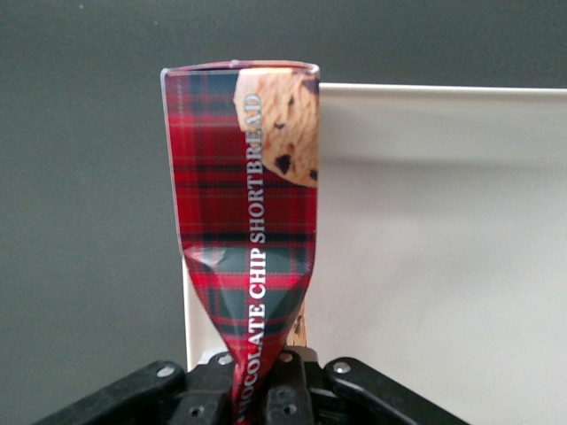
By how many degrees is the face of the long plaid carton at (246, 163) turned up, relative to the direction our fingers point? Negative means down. -6
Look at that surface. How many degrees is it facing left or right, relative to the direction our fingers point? 3° right.
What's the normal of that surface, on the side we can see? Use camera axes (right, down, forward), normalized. (0.05, 0.26, -0.96)
